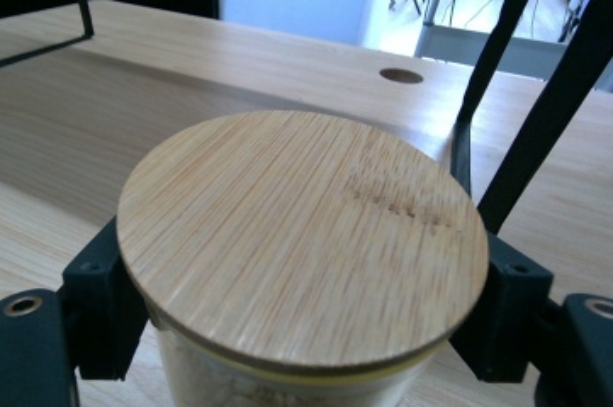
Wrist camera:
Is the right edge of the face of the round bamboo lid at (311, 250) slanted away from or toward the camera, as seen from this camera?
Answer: away
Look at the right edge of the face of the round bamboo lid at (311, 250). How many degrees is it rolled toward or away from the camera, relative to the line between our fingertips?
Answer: away by 1 degree
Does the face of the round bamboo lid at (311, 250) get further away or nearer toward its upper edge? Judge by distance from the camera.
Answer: further away
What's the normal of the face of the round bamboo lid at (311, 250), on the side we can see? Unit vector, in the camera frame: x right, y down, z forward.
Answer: [0.13, -0.71, -0.69]
